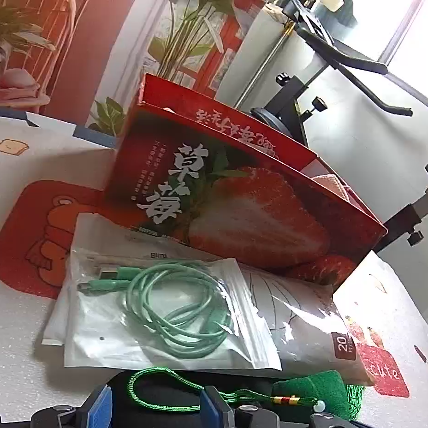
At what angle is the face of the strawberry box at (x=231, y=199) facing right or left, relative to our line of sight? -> 11° right.
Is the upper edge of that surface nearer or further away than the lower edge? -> Nearer.
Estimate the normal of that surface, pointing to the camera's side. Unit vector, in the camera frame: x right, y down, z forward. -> x=0.12, y=0.50, z=-0.86
